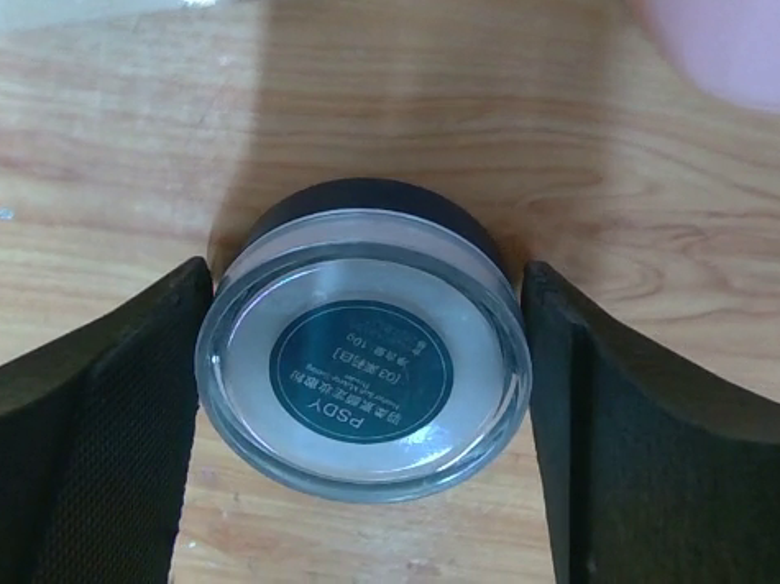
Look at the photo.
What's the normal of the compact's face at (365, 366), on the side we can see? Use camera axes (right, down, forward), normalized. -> [0.00, 0.50, -0.87]
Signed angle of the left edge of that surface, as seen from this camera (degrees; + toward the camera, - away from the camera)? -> -2
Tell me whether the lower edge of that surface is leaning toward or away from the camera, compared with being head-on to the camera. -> away
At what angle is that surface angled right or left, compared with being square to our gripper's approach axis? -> right by 1°
